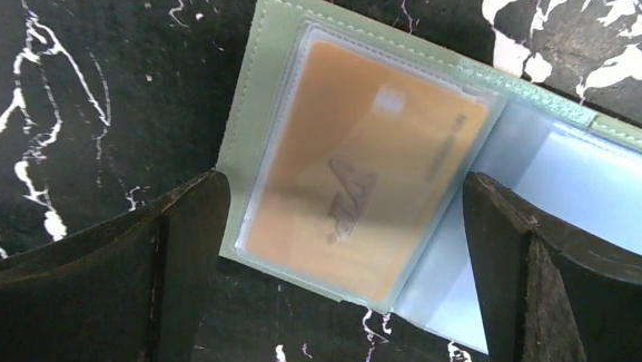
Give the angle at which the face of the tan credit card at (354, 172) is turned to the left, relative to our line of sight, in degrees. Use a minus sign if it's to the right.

9

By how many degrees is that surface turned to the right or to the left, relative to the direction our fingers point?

to the left by 8 degrees

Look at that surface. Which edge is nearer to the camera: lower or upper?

the upper edge

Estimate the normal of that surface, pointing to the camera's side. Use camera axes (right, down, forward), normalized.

[-0.19, 0.53, -0.83]

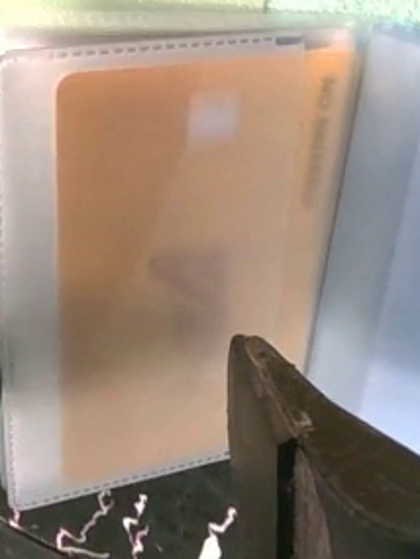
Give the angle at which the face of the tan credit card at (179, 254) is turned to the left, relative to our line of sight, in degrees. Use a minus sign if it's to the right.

-24

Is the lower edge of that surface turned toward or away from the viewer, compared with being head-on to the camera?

away from the viewer

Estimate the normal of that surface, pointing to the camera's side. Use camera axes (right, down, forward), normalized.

[0.39, 0.46, -0.80]

